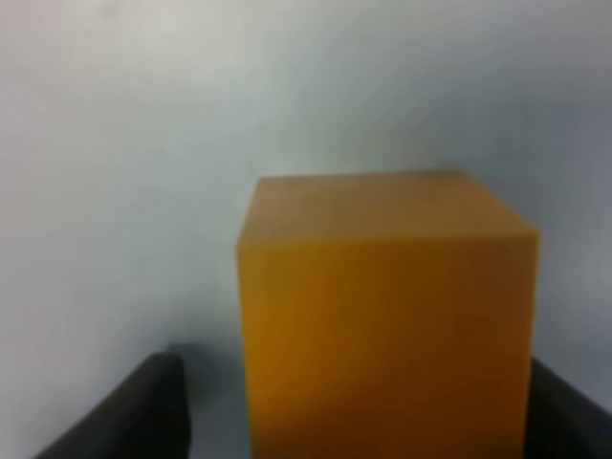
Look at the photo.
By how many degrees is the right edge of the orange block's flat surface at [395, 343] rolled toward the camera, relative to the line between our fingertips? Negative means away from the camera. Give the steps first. Normal (right, down, forward): [0.03, 0.29, -0.96]
Line between the fingertips: [1.00, 0.01, 0.03]
Result: 0
